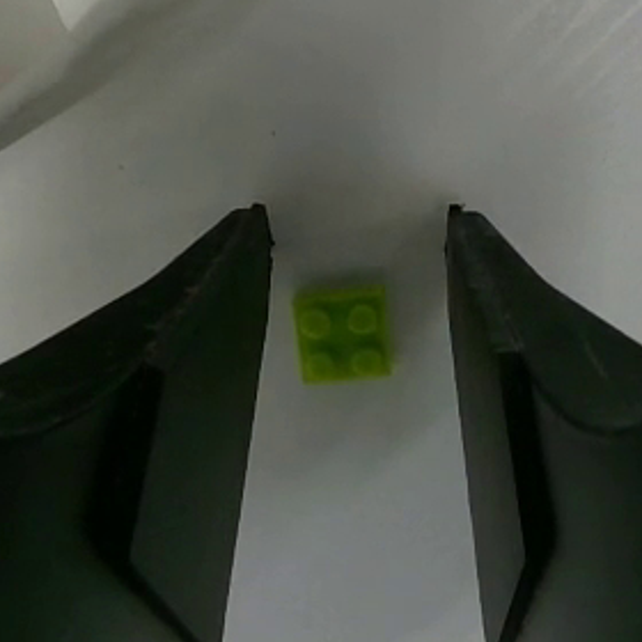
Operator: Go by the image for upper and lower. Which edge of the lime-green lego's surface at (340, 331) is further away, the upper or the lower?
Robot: Lower.
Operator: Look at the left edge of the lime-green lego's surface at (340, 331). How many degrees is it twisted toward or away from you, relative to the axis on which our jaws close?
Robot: Toward by 1°.
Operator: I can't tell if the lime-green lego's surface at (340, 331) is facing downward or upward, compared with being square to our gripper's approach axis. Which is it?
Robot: Up.
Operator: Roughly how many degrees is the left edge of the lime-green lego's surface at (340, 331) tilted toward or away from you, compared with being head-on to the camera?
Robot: Away by 2°.
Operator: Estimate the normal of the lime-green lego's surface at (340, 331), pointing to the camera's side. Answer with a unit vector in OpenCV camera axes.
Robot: [-0.06, 0.39, -0.92]
